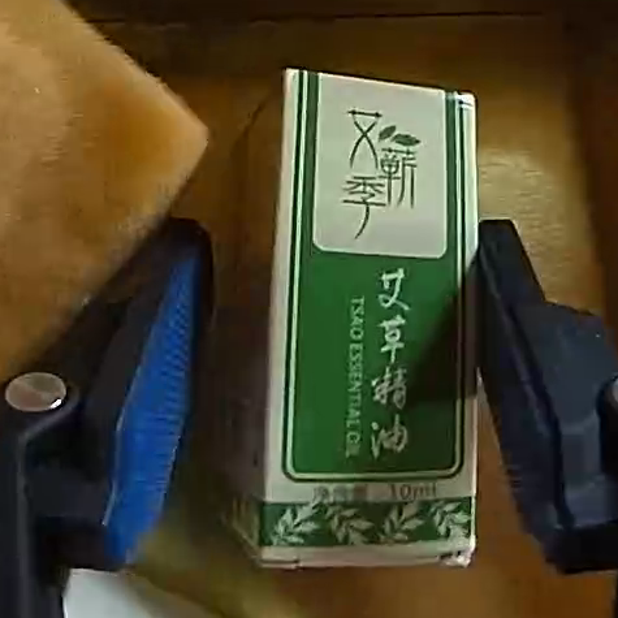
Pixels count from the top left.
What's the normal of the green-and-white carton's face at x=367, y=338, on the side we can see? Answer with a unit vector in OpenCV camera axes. (0.20, -0.01, -0.98)
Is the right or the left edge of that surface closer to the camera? Left.
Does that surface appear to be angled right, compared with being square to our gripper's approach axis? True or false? True.
